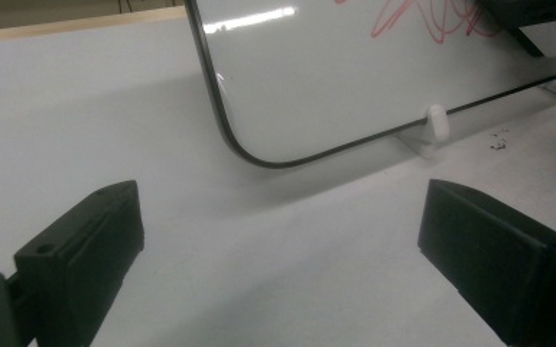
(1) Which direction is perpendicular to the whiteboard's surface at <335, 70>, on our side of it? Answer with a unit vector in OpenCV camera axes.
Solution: (0.41, 0.05, -0.91)
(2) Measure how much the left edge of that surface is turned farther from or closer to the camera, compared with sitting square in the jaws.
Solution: 19 degrees closer.
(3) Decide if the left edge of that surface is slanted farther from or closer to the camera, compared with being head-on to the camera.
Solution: Closer.
